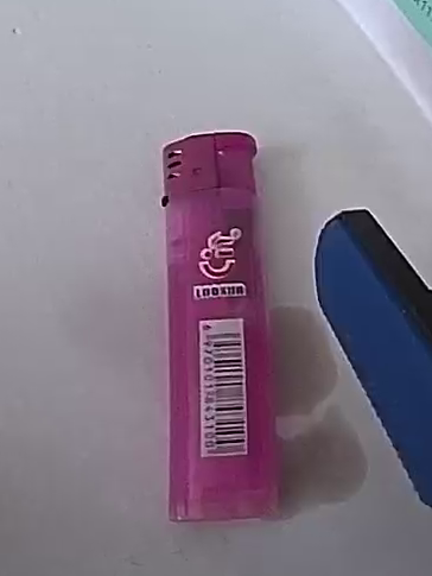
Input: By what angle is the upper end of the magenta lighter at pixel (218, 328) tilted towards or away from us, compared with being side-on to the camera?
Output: Away by 16°.
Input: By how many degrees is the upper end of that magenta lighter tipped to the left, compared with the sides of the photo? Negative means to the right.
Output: 3
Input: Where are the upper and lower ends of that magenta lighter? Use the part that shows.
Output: (203, 134) and (225, 520)
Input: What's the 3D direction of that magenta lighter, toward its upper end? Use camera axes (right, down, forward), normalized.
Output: x=-0.08, y=-0.95, z=0.31
